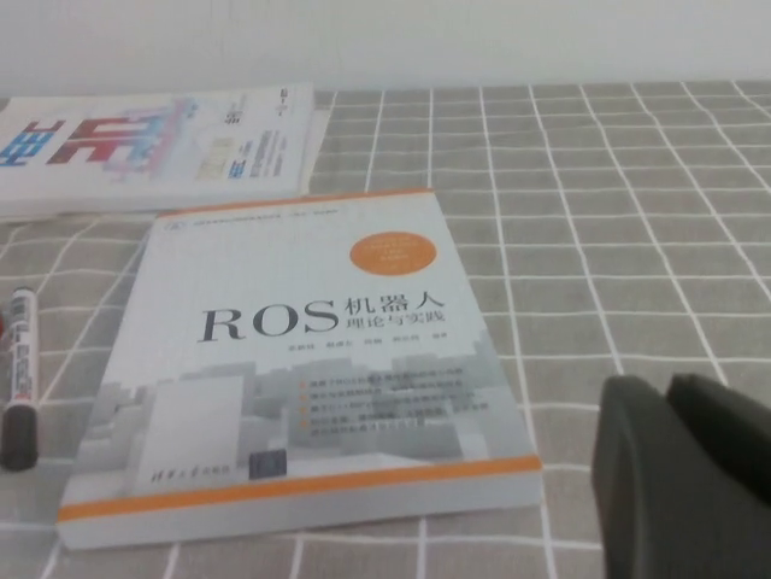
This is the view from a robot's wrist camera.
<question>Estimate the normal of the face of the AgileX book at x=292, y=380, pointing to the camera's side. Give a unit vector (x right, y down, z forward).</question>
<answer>x=-0.04, y=-0.83, z=-0.55</answer>
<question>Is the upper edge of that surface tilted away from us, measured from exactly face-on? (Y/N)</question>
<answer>Y</answer>
